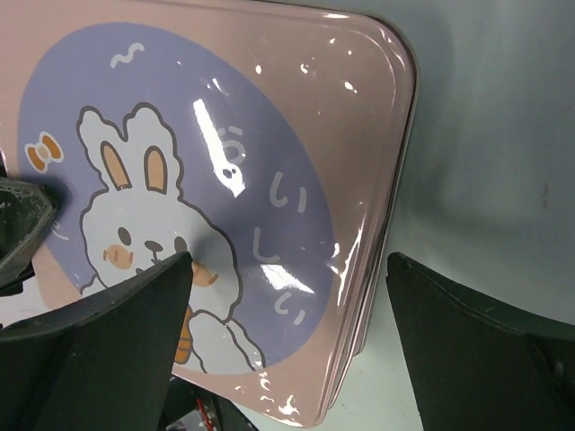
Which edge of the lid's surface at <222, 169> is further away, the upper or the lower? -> The lower edge
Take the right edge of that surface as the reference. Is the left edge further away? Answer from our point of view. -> Yes
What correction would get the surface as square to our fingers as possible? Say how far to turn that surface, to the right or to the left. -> Turn it 26° to the right
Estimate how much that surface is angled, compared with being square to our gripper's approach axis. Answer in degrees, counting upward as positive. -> 32
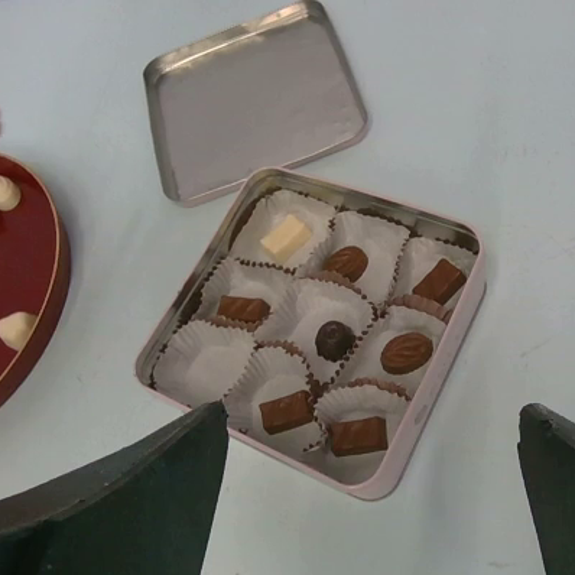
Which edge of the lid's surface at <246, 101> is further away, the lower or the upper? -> The upper edge
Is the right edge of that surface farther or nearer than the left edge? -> Nearer
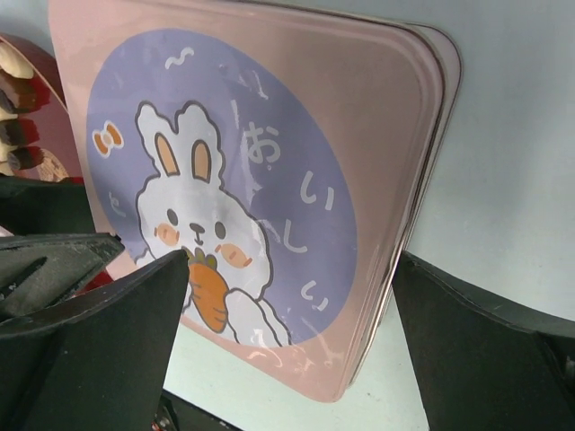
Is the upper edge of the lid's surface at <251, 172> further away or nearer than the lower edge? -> Nearer
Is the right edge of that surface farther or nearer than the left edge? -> Nearer
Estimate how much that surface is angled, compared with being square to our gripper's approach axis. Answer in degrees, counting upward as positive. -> 22
